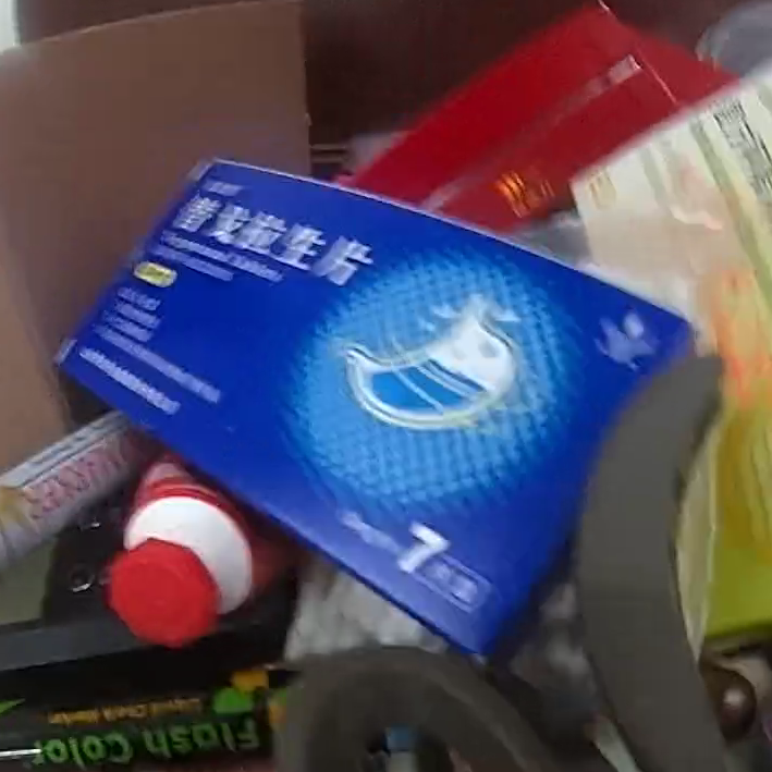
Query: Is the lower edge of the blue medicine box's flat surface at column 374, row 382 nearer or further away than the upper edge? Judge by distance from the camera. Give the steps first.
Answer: Normal (right, down, forward): (-0.34, -0.48, -0.81)
Result: Nearer
